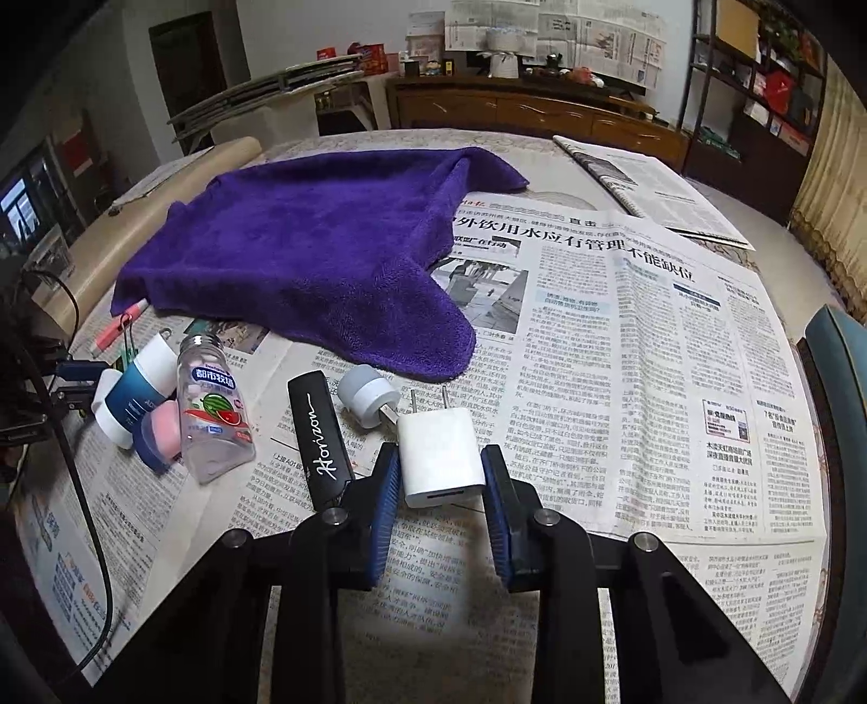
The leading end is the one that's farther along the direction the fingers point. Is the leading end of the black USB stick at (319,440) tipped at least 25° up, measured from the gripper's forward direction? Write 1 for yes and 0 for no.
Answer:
1
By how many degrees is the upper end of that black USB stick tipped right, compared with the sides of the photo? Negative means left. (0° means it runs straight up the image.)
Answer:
-12
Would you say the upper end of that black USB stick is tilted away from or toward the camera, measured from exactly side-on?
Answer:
Away
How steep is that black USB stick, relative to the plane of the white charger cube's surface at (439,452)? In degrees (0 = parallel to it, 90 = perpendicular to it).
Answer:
4°
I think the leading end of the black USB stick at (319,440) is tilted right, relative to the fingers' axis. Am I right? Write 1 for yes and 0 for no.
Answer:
0
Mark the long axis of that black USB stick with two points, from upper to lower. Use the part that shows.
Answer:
(307,372) and (335,507)
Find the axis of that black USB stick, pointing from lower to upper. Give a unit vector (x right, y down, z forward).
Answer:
x=-0.35, y=-0.72, z=0.60
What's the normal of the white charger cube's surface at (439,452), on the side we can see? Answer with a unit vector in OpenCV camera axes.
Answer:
x=0.00, y=-0.59, z=-0.81
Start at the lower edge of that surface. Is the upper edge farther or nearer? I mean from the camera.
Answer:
Farther
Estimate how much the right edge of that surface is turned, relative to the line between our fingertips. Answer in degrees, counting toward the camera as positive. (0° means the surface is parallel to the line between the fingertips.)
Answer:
0
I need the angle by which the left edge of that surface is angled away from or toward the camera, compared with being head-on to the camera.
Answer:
1° toward
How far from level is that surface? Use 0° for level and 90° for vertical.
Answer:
4°
